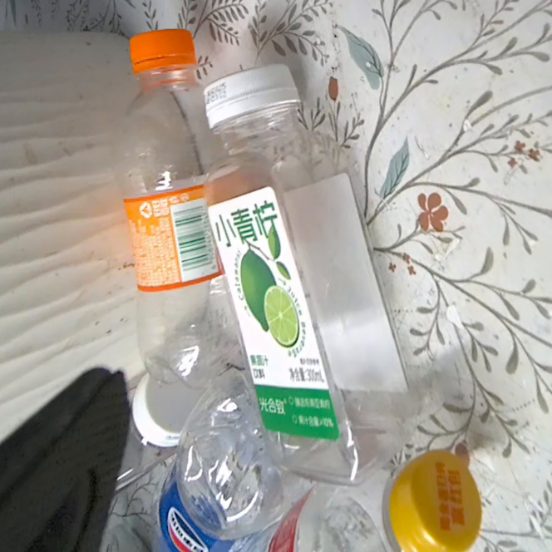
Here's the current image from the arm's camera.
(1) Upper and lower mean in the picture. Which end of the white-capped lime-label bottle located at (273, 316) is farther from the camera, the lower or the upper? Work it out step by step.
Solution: Ends: upper (241, 193); lower (308, 454)
Axis, lower to upper (right, down, forward): x=-0.30, y=-0.95, z=-0.13
Result: the lower end
